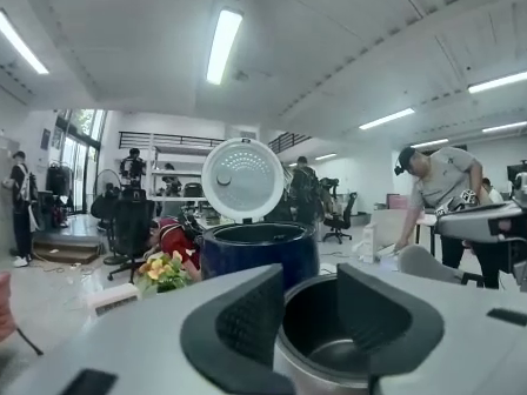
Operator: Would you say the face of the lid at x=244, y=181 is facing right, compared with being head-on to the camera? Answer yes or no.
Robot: yes
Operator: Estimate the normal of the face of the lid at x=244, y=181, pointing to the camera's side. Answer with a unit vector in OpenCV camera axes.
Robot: x=0.36, y=-0.01, z=-0.93
